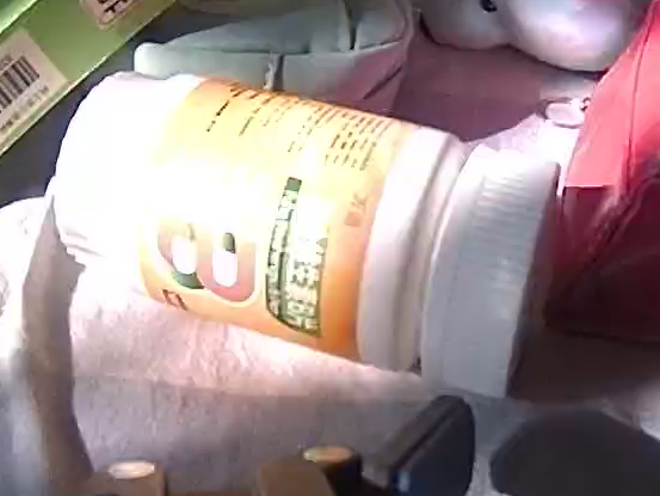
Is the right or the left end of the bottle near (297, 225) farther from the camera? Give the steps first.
Ends: right (538, 298); left (61, 146)
Axis, left to right (right, down, forward): [0.91, 0.28, -0.29]
Result: the left end
